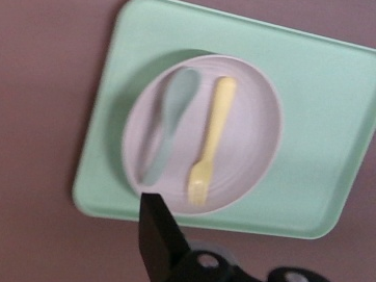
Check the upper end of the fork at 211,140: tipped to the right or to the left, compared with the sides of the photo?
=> Right.
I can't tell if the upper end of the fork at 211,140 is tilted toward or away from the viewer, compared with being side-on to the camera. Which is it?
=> Toward.
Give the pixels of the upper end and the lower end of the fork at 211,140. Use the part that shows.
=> 229,76 and 193,204
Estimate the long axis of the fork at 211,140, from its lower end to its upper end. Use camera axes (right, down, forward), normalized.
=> (0.26, -0.92, -0.29)
